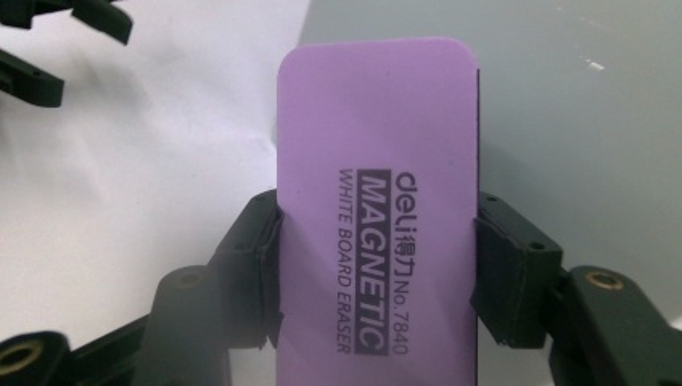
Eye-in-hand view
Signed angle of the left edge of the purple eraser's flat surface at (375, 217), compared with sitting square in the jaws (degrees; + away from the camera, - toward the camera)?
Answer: 7
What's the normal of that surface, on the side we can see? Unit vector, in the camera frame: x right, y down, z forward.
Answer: x=-0.12, y=-0.05, z=-0.99
